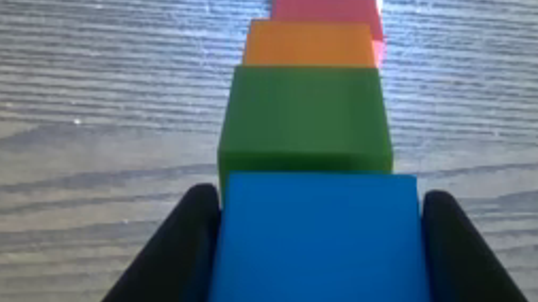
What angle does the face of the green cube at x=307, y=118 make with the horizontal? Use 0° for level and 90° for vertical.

80°

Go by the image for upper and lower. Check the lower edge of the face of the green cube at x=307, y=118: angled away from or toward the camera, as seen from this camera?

toward

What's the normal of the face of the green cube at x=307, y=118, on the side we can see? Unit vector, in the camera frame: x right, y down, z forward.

[-0.02, -0.72, -0.70]

